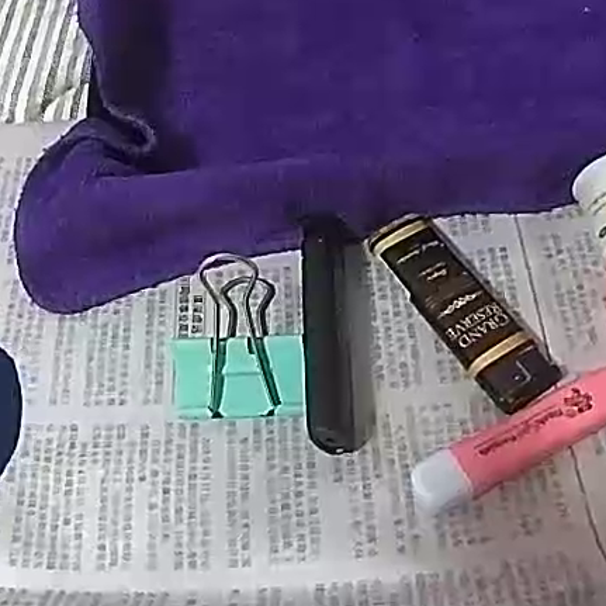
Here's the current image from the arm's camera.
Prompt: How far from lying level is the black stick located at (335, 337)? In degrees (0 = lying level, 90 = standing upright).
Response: 1°.

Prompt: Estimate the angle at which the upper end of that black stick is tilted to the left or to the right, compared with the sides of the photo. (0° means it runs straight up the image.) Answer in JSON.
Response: {"direction": "left", "degrees": 2}

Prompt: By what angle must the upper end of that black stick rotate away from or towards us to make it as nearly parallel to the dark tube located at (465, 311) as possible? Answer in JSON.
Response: {"turn": "towards", "degrees": 3}

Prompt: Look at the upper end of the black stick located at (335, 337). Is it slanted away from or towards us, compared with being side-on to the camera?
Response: Away.

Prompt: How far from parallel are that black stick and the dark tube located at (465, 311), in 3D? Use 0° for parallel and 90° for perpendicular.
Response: 29°.

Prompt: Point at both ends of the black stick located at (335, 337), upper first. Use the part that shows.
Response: (331, 219) and (339, 454)

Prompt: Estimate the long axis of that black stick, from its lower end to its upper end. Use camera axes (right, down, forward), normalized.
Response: (0.00, -0.86, 0.52)

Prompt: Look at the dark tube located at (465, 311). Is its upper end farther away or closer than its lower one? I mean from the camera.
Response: Farther away.

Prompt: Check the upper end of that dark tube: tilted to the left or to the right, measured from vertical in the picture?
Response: Left.

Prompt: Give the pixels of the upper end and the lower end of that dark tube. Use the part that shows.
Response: (392, 220) and (538, 401)

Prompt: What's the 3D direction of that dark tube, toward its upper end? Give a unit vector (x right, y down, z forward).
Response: (-0.48, -0.73, 0.48)

